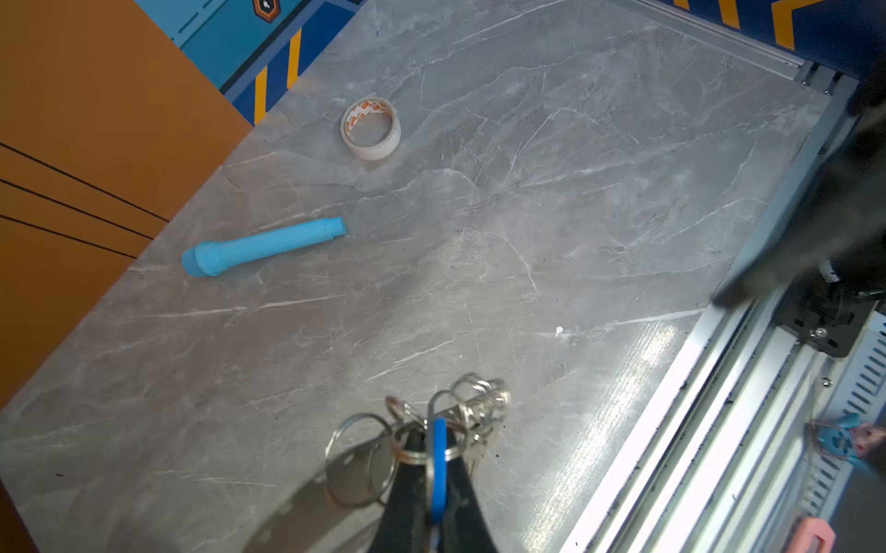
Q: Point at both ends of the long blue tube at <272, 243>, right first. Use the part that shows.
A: <345, 224> and <183, 266>
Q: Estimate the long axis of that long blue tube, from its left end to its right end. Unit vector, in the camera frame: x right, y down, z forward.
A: [0.97, -0.24, 0.03]
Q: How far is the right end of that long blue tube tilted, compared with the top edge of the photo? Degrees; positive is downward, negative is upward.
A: -15
